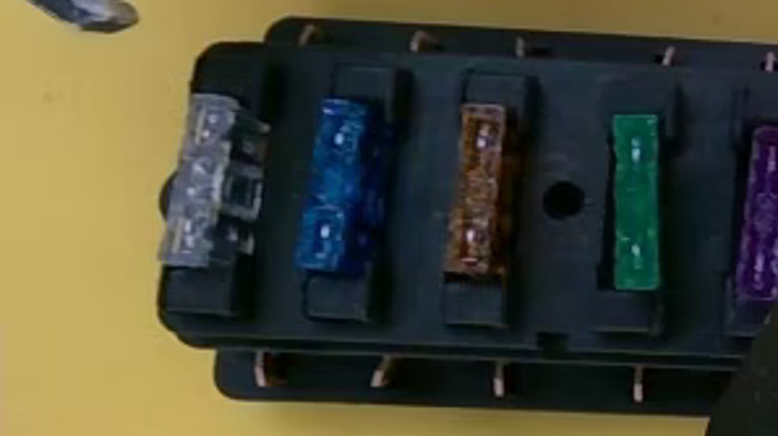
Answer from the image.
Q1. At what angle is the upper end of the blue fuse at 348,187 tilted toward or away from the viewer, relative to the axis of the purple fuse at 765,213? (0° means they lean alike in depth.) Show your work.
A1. Ends: upper 359,101; lower 336,274
Axis, lower to upper (right, down, forward): (0.09, -0.99, 0.11)
Other ends: upper 775,126; lower 755,302
Other axis, lower to upper: (0.15, -0.99, 0.03)
Result: away by 5 degrees

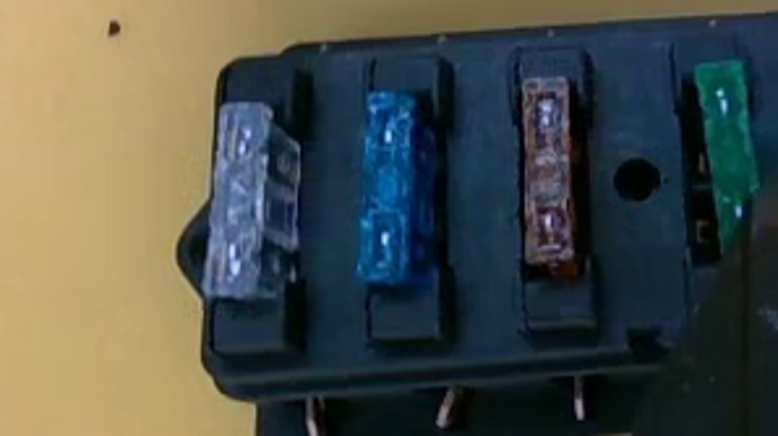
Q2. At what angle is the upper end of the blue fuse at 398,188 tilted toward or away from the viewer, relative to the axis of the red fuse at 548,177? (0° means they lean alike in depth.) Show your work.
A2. Ends: upper 398,93; lower 399,285
Axis, lower to upper (right, down, forward): (-0.02, -0.98, 0.20)
Other ends: upper 545,78; lower 552,277
Other axis, lower to upper: (0.00, -0.97, 0.26)
Result: toward by 4 degrees

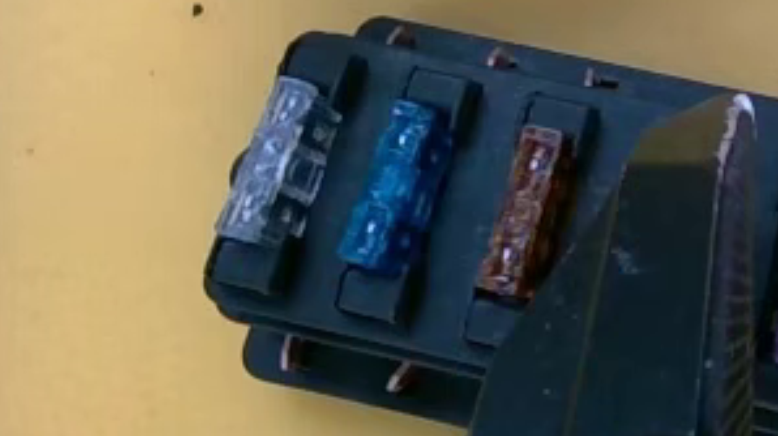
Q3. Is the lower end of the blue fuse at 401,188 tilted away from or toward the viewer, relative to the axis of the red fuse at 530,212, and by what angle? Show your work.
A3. Ends: lower 371,272; upper 430,107
Axis, upper to lower (right, down, forward): (-0.30, 0.95, -0.12)
Other ends: lower 508,299; upper 551,128
Other axis, upper to lower: (-0.25, 0.96, -0.13)
Result: 0 degrees

